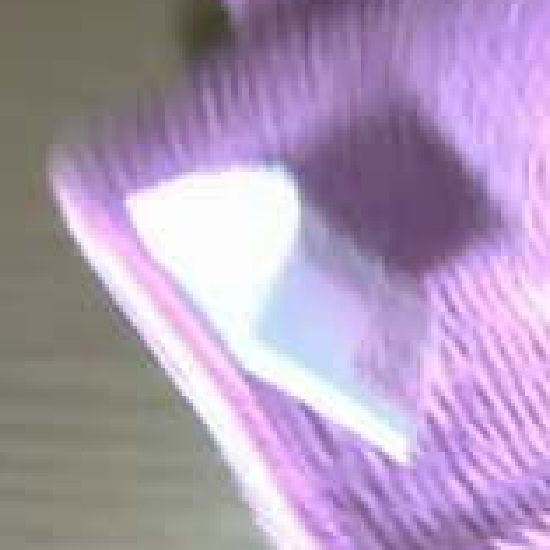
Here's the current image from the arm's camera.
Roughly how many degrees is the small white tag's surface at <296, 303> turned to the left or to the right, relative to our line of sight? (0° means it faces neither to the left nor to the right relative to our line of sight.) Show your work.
Normal (right, down, forward): [-0.41, 0.37, -0.83]
Result: To the left by 25 degrees
